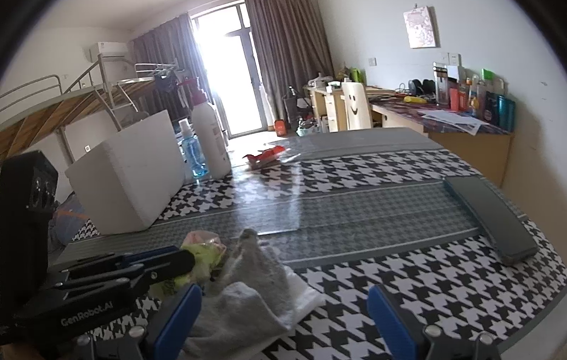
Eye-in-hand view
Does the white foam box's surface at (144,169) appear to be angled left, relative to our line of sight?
no
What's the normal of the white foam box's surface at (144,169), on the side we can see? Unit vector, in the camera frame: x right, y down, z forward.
[0.98, -0.11, -0.16]
